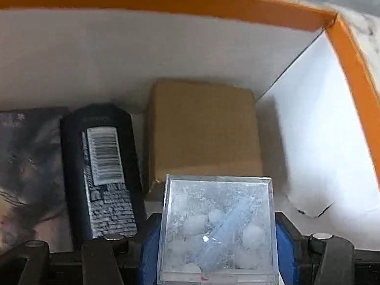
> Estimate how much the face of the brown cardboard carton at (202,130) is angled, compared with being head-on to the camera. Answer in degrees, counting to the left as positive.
-20
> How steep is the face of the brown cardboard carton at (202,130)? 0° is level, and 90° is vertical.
1 degree
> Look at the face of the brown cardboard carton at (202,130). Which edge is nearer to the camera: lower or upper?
The lower edge
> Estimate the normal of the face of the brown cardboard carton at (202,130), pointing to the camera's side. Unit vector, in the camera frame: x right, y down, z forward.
x=0.29, y=-0.37, z=-0.88
